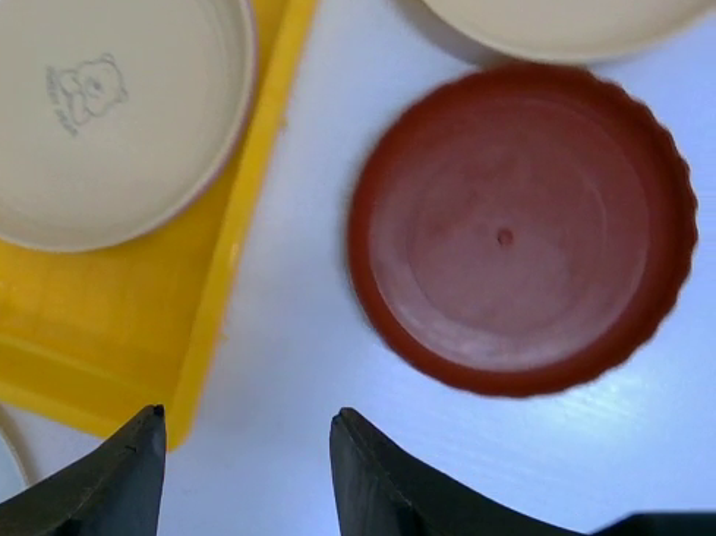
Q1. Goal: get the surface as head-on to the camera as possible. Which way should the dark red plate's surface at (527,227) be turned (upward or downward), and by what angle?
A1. Turn it 7 degrees down.

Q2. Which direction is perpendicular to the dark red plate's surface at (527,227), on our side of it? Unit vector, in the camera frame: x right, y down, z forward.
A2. [0.02, -0.06, -1.00]

